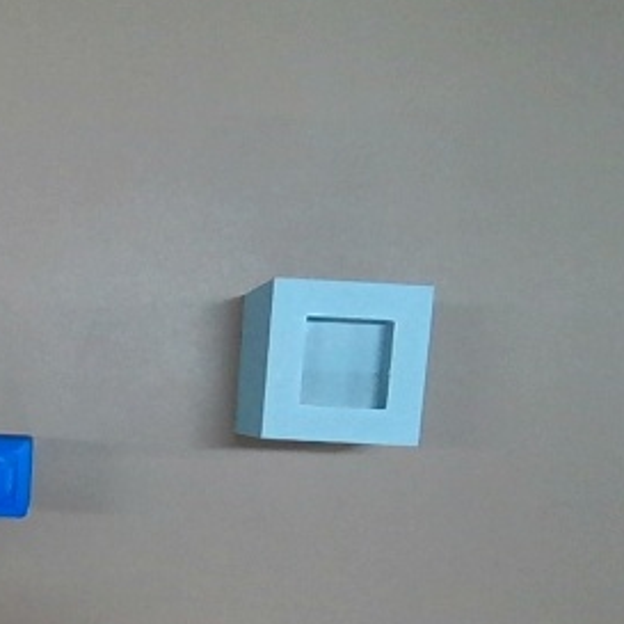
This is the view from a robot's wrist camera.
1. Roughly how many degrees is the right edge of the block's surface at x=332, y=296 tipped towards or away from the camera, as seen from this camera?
Away by 18°.
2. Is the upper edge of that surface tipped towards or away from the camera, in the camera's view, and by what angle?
Away by 8°.
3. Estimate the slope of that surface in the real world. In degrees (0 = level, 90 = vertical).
1°.
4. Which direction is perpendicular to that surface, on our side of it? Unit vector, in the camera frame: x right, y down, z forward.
(0.28, -0.12, -0.95)
